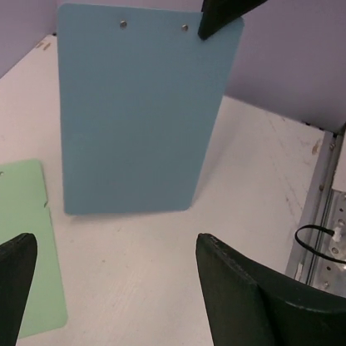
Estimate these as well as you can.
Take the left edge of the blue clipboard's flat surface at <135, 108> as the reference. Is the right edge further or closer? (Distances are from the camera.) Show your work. Normal (right, down, forward): x=0.28, y=0.65, z=-0.70
Result: Further.
